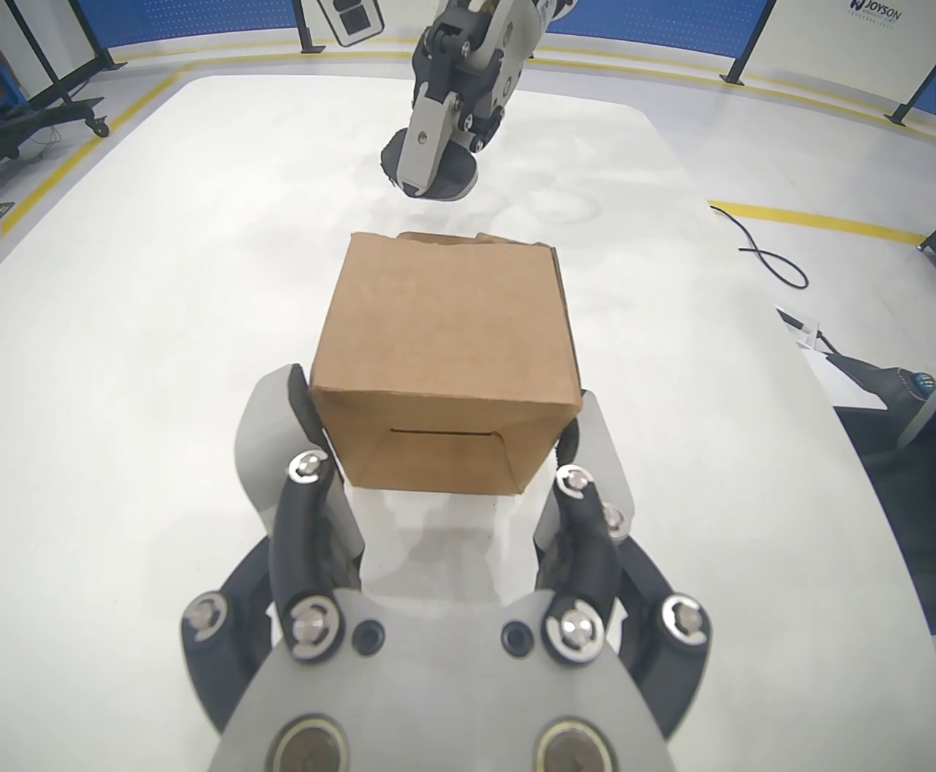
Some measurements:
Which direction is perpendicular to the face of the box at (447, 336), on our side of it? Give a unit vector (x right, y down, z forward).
x=0.11, y=-0.58, z=-0.80

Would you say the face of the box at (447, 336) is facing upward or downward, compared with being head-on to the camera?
Upward.

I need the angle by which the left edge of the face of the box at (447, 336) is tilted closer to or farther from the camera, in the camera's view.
5 deg closer to the camera.

